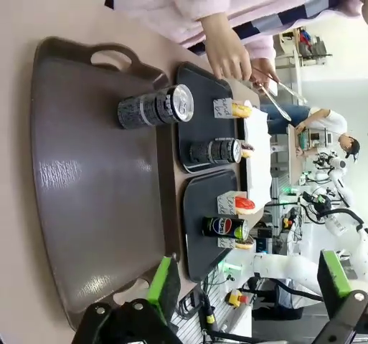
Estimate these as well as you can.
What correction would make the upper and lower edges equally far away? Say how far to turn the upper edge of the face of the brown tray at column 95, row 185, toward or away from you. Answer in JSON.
{"turn": "away", "degrees": 2}

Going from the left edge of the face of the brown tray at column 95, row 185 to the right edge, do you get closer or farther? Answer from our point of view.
farther

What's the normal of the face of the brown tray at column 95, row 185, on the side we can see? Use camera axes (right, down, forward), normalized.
x=0.85, y=0.00, z=-0.53

